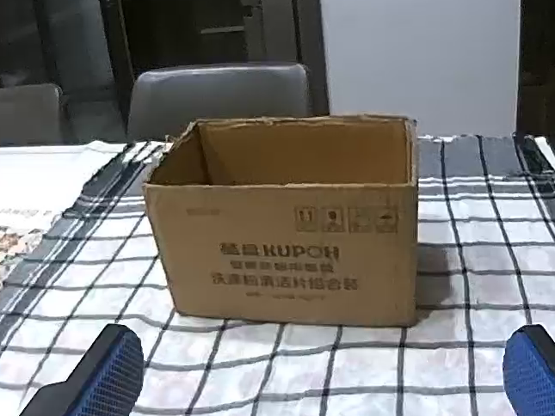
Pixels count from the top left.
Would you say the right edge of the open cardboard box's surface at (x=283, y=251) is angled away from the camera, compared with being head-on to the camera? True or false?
false
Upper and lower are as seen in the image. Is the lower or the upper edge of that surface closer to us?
the upper edge
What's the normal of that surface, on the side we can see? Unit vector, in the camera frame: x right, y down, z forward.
(-0.22, 0.53, -0.82)
